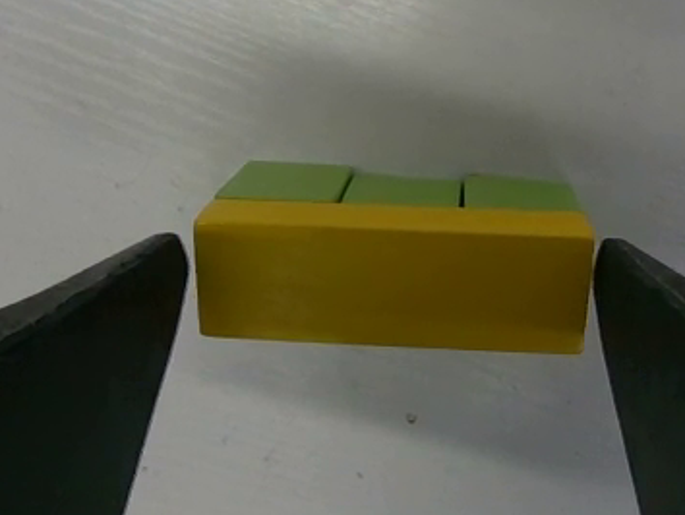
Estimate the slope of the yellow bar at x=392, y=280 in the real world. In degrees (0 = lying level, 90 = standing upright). 1 deg
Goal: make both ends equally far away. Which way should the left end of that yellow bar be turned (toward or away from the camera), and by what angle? turn it toward the camera by 5 deg
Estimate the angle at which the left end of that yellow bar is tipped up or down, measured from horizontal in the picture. up by 3 deg
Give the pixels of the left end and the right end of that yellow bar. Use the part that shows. x=190, y=268 and x=591, y=290
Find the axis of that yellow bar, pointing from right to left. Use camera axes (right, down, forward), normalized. (-0.99, -0.06, 0.14)
